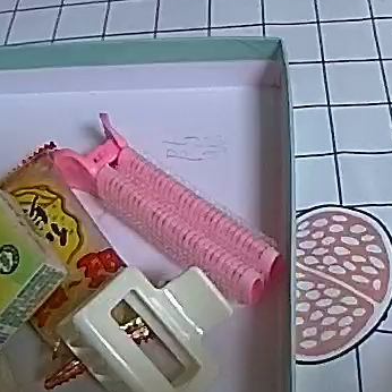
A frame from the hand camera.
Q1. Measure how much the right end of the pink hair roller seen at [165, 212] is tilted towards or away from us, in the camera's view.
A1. 23° towards

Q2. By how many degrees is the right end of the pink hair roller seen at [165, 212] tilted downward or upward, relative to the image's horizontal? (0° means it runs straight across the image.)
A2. 35° down

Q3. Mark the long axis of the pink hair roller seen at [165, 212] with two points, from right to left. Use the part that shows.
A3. [268, 282] and [64, 139]

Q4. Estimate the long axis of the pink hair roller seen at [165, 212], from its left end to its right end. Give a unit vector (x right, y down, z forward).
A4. [0.77, 0.52, -0.36]

